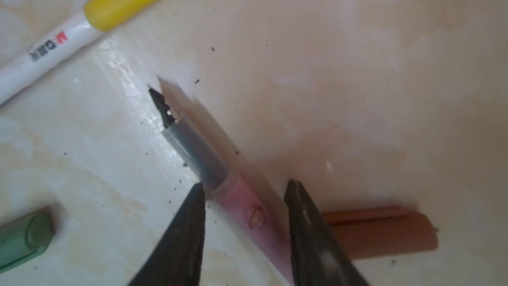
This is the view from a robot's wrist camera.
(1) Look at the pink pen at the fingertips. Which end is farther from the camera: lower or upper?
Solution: lower
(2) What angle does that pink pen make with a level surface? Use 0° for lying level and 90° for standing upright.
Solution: 3°
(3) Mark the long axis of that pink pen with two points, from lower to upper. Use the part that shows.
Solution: (299, 272) and (146, 91)
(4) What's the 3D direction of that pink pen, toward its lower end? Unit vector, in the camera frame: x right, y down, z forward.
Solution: [0.64, 0.69, 0.32]
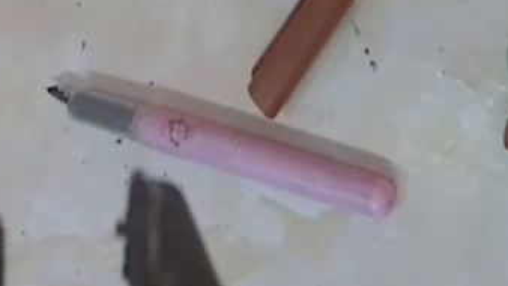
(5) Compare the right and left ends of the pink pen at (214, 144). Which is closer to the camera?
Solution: right
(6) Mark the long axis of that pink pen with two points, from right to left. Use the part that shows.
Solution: (394, 201) and (48, 91)
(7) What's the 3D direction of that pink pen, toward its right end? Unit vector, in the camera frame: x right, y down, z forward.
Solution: [0.89, 0.21, -0.41]
